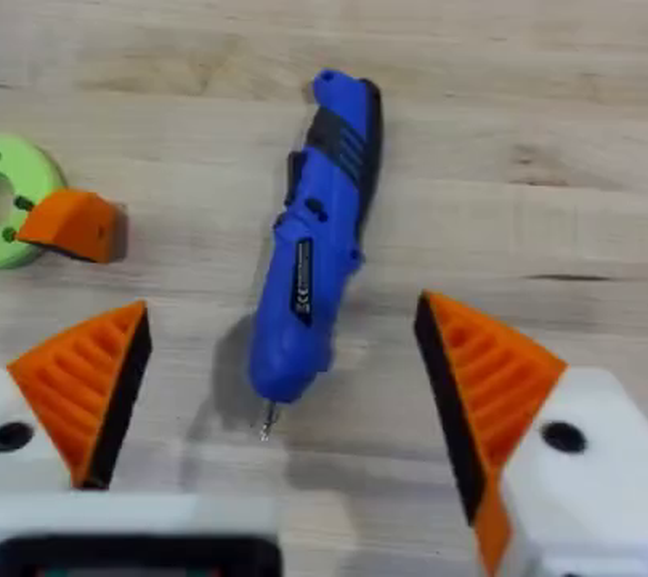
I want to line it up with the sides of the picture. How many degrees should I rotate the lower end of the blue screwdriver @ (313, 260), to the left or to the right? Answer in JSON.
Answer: {"turn": "right", "degrees": 15}
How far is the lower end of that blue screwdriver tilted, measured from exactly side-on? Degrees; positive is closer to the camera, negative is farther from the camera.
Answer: 11
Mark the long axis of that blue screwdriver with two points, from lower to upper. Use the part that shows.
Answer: (265, 438) and (362, 76)
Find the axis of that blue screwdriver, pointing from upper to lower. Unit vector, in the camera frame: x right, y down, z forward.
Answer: (-0.25, 0.96, -0.13)
